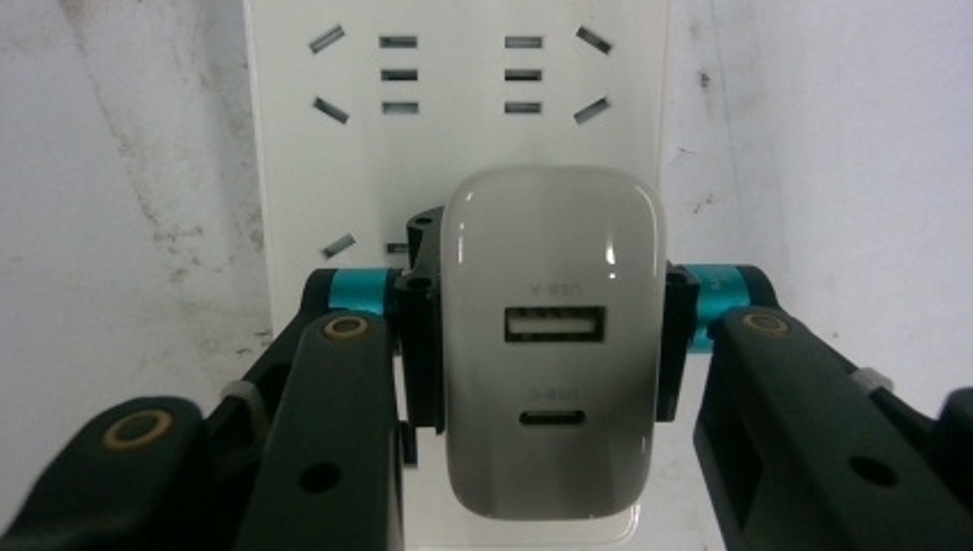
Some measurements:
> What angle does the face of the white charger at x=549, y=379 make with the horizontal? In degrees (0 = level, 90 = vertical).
4 degrees
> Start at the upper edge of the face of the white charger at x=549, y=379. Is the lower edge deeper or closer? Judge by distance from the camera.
Deeper
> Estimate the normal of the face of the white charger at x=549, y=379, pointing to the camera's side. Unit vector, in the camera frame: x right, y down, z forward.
(-0.03, 0.15, -0.99)
